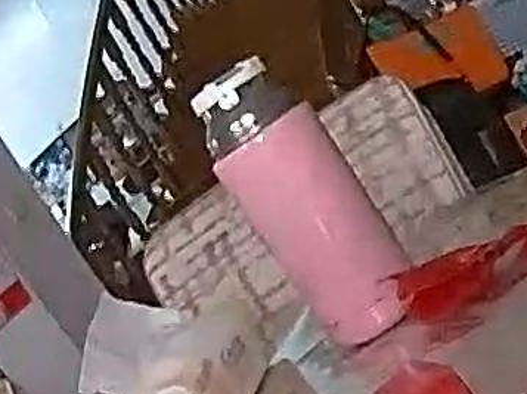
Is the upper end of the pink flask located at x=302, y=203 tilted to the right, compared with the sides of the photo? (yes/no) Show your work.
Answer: Ends: upper x=227, y=72; lower x=381, y=334
Result: no
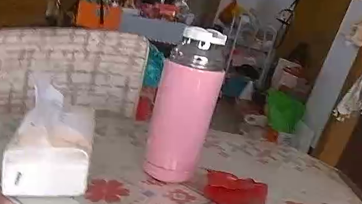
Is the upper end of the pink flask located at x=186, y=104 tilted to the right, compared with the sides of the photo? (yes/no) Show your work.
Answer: Ends: upper x=208, y=27; lower x=168, y=183
Result: yes
